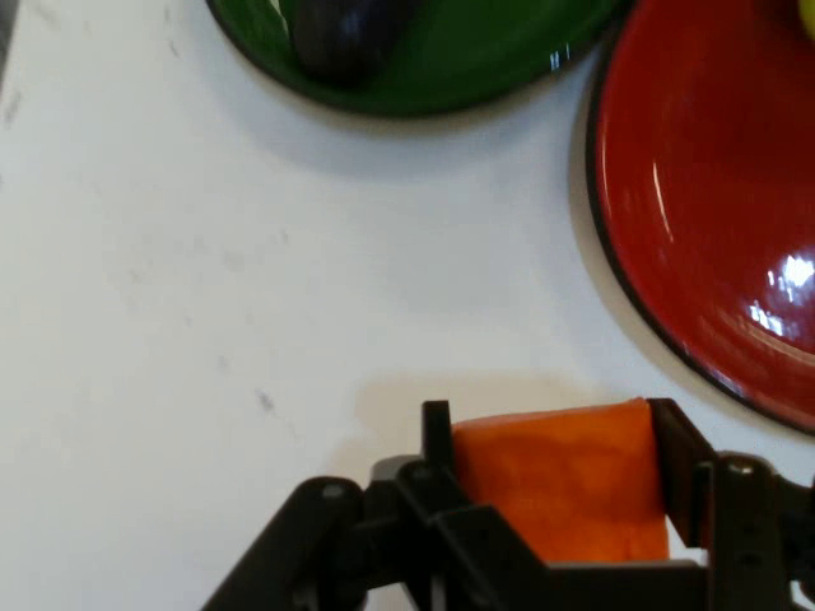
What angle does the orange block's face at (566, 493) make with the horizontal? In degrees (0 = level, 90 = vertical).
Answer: 21 degrees
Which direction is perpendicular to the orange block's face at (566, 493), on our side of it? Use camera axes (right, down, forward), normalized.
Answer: x=0.06, y=-0.30, z=-0.95
